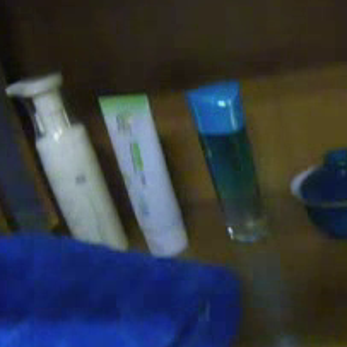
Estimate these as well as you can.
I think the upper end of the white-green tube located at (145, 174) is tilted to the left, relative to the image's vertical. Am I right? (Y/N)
Y
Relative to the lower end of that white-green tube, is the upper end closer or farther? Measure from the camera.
closer
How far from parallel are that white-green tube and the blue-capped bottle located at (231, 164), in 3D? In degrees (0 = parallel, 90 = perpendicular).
8 degrees
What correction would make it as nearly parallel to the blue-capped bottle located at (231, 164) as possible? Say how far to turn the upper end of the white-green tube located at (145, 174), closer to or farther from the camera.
turn it 8 degrees closer to the camera
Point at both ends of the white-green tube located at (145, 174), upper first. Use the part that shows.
(120, 91) and (172, 256)
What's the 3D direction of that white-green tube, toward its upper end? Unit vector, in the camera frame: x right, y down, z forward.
(-0.25, -0.92, -0.29)
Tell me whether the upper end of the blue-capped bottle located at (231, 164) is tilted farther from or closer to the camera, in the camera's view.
closer to the camera
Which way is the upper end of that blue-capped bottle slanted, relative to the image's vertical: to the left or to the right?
to the left
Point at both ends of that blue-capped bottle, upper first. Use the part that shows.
(211, 85) and (251, 243)
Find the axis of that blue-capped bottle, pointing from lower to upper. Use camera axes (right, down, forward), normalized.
(-0.25, -0.87, -0.42)
